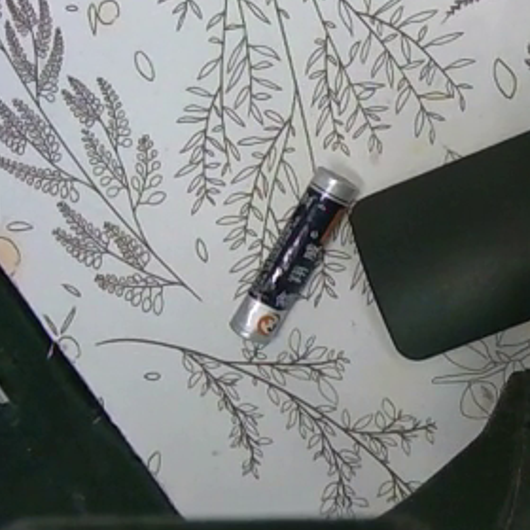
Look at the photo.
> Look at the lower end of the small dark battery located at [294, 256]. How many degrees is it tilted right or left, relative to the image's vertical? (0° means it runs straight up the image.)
30 degrees left
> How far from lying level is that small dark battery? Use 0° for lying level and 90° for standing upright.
0 degrees
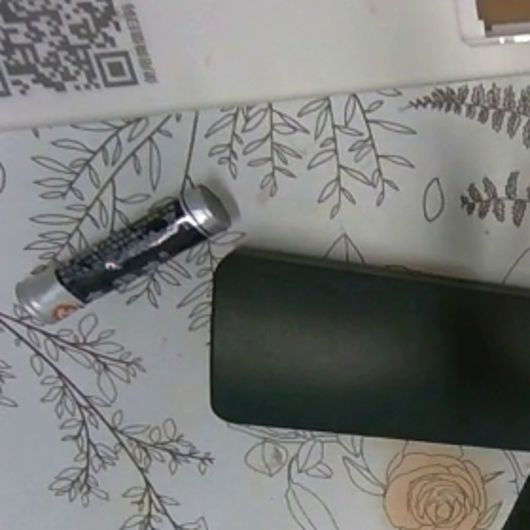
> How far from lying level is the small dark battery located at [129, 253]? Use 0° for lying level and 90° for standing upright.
2 degrees
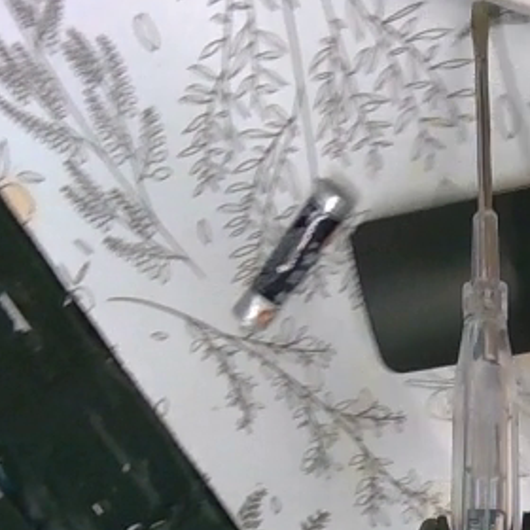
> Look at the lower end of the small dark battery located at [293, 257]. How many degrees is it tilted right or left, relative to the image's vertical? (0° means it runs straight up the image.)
34 degrees left
